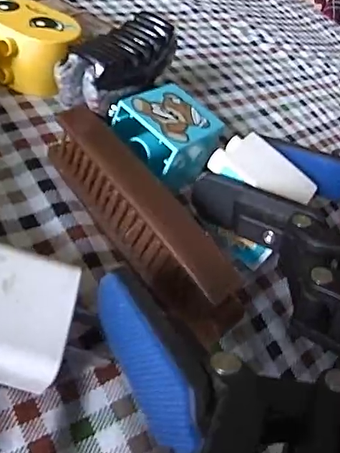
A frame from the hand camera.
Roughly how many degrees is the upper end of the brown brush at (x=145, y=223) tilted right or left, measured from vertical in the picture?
Left by 39 deg.
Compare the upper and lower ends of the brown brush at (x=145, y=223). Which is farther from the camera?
The upper end.
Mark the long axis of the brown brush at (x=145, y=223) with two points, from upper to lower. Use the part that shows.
(x=55, y=117) and (x=228, y=332)
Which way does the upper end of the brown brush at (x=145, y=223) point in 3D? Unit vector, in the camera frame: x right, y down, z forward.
x=-0.62, y=-0.72, z=0.30
